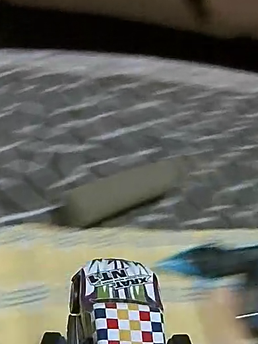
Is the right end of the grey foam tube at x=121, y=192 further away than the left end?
Yes.
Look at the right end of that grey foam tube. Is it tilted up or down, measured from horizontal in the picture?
Up.
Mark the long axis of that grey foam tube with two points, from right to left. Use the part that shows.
x=184, y=166 and x=58, y=218
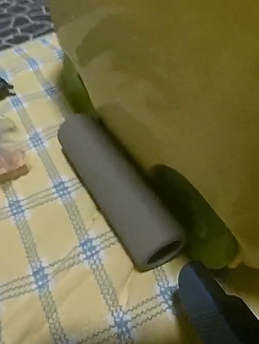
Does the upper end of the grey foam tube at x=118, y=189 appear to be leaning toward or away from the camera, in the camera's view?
Away from the camera.
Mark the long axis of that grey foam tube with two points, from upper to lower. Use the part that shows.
x=66, y=118 and x=168, y=261
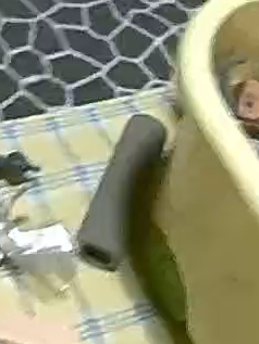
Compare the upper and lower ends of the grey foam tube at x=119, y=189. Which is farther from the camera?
The upper end.
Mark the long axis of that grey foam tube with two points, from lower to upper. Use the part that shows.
x=89, y=263 and x=148, y=116
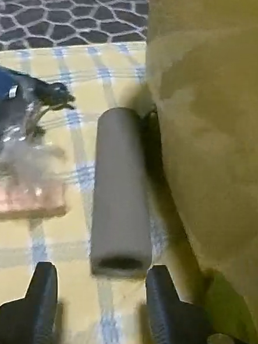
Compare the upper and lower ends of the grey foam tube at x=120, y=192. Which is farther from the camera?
The upper end.
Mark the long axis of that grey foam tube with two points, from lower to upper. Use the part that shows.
x=121, y=276 and x=118, y=107
